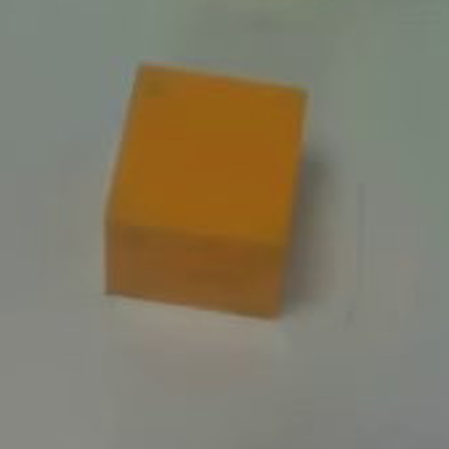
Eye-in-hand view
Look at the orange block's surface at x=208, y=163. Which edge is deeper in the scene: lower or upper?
the upper edge
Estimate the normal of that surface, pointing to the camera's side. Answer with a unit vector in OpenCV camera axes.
(0.03, -0.41, -0.91)
